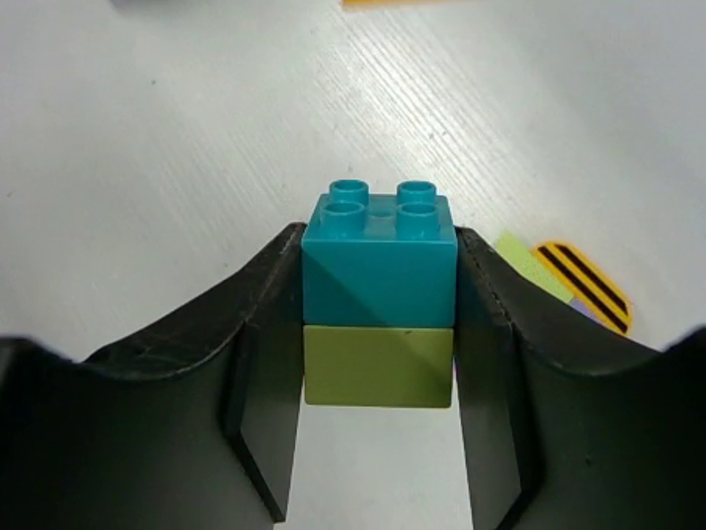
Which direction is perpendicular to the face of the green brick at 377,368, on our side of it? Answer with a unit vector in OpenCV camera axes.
x=-0.07, y=0.44, z=-0.90

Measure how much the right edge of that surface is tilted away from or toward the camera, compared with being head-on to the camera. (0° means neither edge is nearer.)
2° toward.

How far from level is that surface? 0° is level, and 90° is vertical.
35°.

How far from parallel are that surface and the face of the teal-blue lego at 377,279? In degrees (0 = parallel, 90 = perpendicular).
2°.

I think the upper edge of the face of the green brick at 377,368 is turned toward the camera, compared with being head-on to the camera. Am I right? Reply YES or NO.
YES

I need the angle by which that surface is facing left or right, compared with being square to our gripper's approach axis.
1° left.

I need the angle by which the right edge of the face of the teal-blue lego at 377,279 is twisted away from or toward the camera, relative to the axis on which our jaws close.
2° toward.

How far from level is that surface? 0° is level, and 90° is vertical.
34°.

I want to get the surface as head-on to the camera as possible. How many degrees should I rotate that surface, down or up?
Turn it 26° up.

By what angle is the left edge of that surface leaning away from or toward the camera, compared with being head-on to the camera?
3° away.

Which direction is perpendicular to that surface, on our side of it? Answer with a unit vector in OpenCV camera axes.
x=-0.08, y=0.42, z=-0.90

